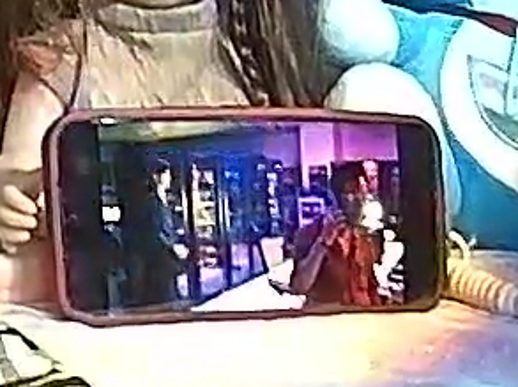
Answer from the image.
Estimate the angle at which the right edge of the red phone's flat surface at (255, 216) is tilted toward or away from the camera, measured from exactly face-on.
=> Away from the camera by 24 deg.
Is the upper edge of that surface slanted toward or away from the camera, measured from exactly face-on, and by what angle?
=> Away from the camera by 2 deg.
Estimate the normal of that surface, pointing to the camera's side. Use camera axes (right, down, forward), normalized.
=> x=0.40, y=-0.04, z=-0.91
